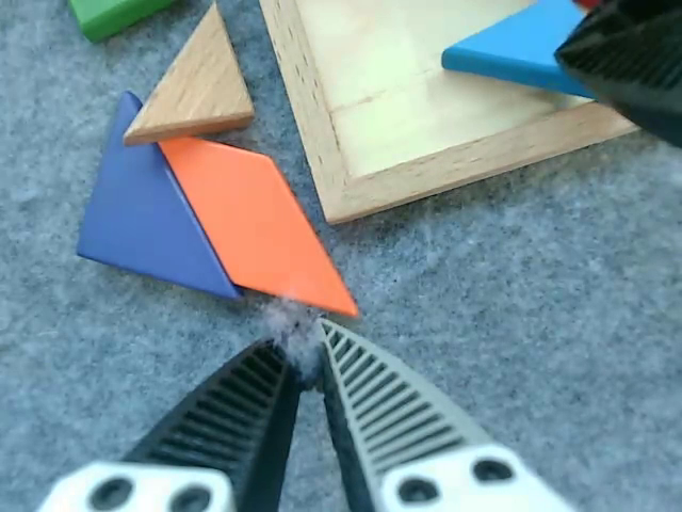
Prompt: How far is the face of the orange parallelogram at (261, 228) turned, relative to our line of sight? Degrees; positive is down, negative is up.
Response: -7

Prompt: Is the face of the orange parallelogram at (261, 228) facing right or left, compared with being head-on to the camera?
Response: left

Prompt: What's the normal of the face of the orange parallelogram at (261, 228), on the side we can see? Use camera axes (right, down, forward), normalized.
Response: [-0.08, -0.06, -0.99]

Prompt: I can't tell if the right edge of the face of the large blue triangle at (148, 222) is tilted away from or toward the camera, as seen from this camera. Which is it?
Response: toward the camera

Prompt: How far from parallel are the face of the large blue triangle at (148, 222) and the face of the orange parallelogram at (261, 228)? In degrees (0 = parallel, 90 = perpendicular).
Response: 0°

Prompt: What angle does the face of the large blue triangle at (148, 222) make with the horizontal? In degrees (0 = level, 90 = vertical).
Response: 1°

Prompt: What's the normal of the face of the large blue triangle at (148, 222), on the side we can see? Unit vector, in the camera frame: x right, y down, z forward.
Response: [-0.08, -0.05, -1.00]

